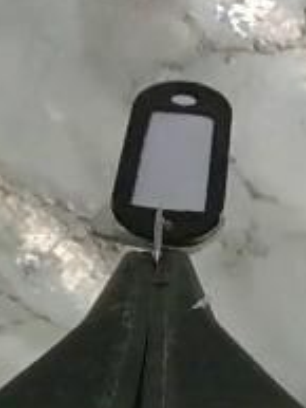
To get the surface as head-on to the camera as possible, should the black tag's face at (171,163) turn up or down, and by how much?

Turn it 48 degrees down.

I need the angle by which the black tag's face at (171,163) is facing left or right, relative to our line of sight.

3 degrees right.

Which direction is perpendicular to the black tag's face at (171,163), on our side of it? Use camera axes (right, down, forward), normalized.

[0.02, -0.71, -0.70]

